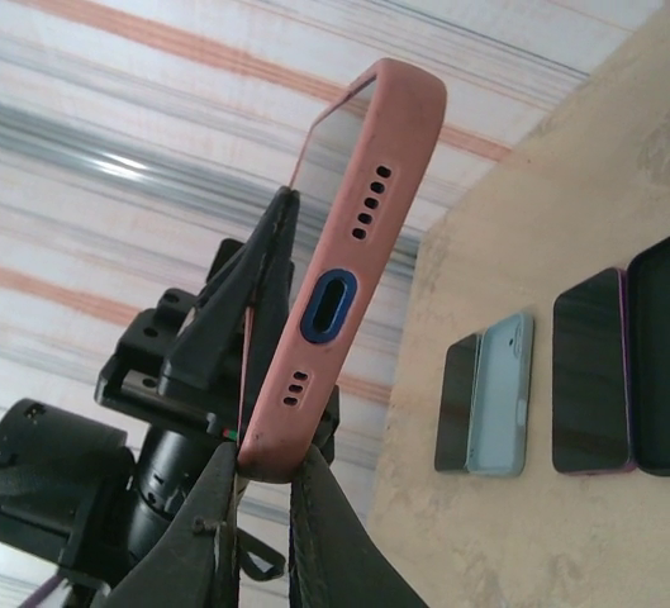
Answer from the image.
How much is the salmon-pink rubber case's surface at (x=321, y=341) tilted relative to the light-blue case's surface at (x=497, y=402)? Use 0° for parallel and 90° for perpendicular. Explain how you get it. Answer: Normal (right, down, forward): (0.13, 0.32, -0.94)
Other normal: (-0.93, -0.30, -0.20)
Result: 88 degrees.
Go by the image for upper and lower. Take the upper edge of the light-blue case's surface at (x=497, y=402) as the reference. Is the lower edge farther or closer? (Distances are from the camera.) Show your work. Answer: Normal (right, down, forward): (-0.93, -0.30, -0.20)
Result: Closer.
